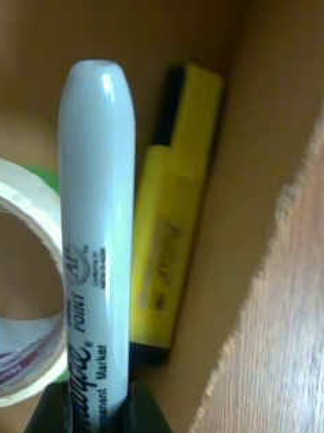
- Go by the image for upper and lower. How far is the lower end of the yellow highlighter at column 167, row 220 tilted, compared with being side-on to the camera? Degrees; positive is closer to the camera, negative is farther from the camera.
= 4
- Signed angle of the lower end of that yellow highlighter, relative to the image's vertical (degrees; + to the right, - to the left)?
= -10
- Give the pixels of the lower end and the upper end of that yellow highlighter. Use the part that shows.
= column 140, row 366 and column 195, row 65
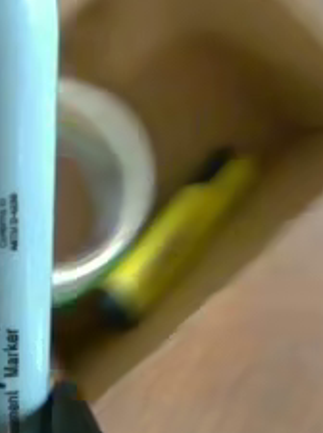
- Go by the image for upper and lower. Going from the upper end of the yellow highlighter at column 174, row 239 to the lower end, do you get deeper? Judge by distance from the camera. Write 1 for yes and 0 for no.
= 0
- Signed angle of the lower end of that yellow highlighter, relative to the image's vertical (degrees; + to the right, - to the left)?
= -40
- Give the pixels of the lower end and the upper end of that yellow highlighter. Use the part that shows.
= column 107, row 320 and column 243, row 155
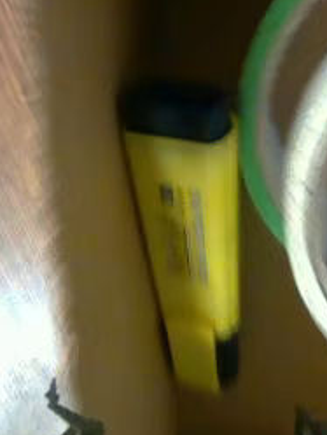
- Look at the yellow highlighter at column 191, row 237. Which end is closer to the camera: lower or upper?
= the upper end
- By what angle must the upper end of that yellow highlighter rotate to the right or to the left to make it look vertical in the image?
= turn it to the right by 7 degrees
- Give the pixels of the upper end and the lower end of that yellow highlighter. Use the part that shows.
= column 171, row 80 and column 212, row 392
